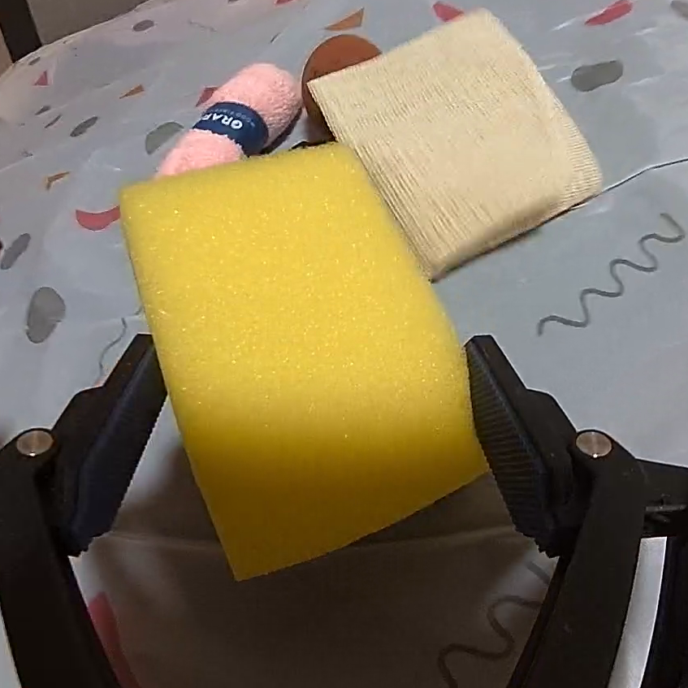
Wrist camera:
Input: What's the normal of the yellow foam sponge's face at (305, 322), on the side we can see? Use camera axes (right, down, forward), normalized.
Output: x=0.19, y=-0.38, z=-0.90
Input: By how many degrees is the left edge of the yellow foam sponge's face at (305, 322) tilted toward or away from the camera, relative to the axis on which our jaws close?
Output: 8 deg toward the camera
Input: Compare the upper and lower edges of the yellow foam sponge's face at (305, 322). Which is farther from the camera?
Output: The upper edge
